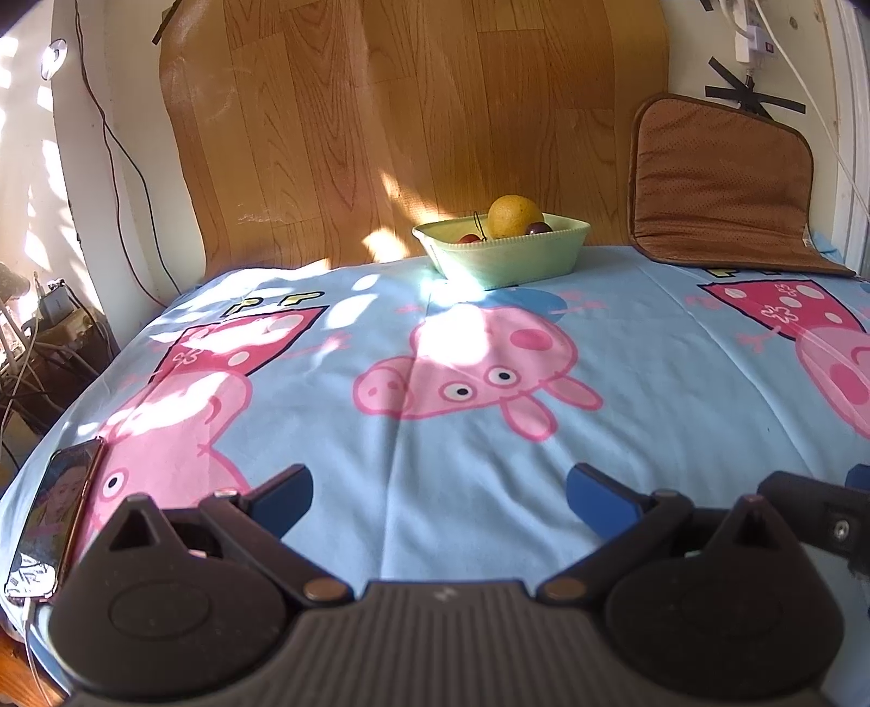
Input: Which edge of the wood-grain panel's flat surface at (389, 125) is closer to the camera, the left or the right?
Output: The right edge.
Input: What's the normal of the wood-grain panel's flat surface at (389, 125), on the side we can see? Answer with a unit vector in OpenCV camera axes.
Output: x=-0.12, y=0.55, z=-0.83
